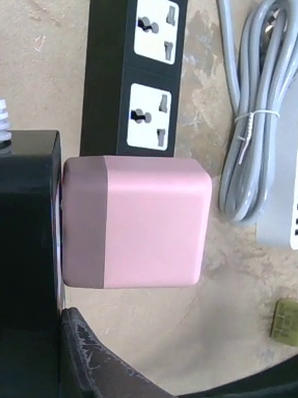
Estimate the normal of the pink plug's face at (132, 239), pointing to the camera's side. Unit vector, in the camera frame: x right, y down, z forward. [0.18, 0.24, -0.95]
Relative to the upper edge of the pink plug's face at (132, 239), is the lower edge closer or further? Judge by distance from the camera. Further.
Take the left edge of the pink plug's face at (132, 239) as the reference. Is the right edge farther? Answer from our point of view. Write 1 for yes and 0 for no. 1
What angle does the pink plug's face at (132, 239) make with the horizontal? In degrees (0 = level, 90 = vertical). 38 deg.
